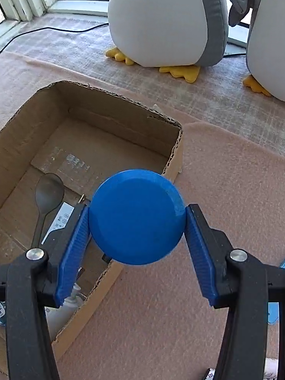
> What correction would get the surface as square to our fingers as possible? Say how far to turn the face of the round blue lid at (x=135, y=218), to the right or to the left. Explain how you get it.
Normal (right, down, forward): (-0.02, 0.03, -1.00)
Fingers: (-0.03, -0.42, 0.91)
Result: turn it 3 deg right
